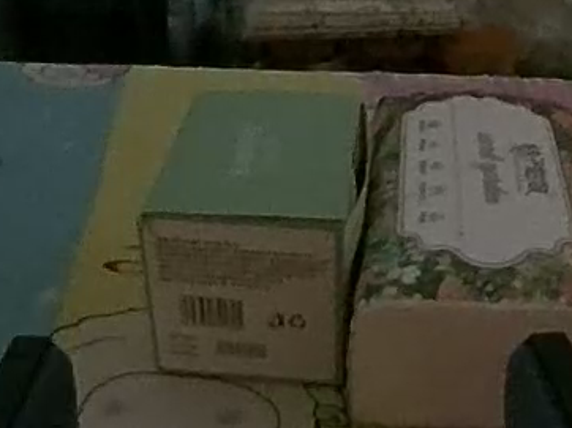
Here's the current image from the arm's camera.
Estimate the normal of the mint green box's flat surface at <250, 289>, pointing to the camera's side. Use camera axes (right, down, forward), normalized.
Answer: (-0.13, 0.50, -0.85)
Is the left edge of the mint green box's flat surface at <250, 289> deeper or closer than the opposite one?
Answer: Deeper.
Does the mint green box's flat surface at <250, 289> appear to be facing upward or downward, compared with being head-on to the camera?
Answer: Down.
